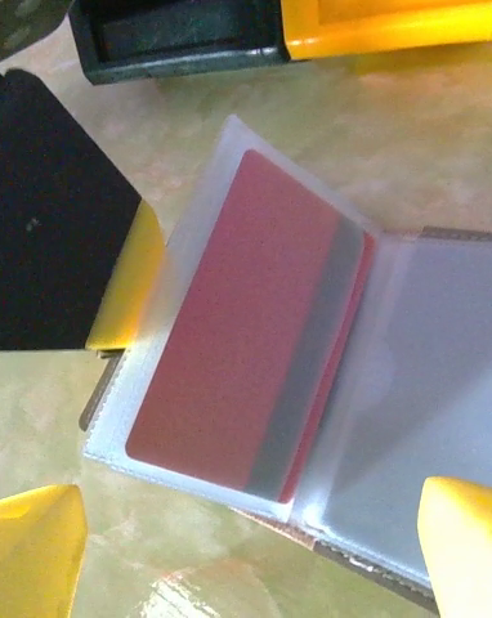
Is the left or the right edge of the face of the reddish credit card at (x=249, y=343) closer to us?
left
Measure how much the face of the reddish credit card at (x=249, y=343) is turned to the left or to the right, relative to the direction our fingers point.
right by 41 deg
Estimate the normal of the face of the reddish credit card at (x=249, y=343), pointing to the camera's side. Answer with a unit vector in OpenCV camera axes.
x=0.62, y=0.03, z=-0.78
